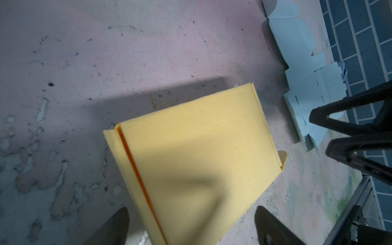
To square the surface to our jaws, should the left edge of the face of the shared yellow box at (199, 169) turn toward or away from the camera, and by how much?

turn it away from the camera by 30 degrees

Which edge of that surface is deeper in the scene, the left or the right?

the right edge

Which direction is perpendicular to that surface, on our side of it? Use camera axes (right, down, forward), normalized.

[0.54, -0.24, -0.81]

